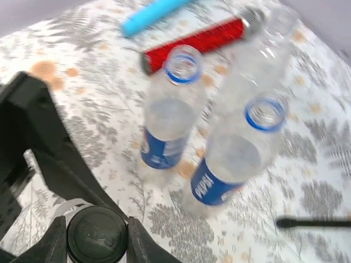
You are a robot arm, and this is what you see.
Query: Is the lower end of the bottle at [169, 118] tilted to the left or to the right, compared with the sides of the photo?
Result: Left.
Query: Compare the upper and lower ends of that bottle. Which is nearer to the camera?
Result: Upper.
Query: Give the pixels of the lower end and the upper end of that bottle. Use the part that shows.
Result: [152, 183] and [188, 45]
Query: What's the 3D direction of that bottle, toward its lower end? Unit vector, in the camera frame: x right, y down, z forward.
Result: (-0.18, 0.63, 0.75)
